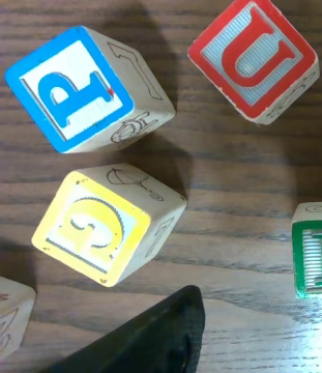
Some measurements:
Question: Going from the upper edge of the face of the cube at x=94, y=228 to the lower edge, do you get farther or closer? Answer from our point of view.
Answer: farther

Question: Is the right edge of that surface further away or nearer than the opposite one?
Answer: nearer

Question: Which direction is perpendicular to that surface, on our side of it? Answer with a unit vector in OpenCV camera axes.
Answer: x=-0.43, y=0.16, z=-0.89

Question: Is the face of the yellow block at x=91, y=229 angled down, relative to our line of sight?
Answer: yes

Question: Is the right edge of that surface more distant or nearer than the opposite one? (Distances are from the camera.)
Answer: nearer

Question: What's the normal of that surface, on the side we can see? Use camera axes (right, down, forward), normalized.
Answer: x=-0.43, y=0.17, z=-0.89

